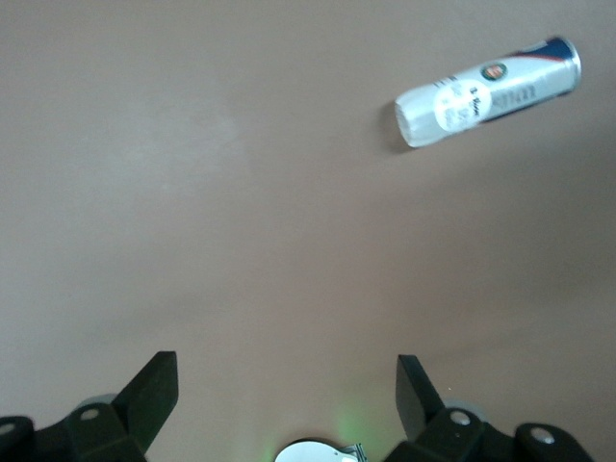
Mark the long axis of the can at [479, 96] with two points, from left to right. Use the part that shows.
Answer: [399, 125] and [579, 58]
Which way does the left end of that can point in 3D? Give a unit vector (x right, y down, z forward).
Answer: x=-0.94, y=0.33, z=0.12
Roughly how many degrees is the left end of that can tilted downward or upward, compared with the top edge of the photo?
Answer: 20 deg down
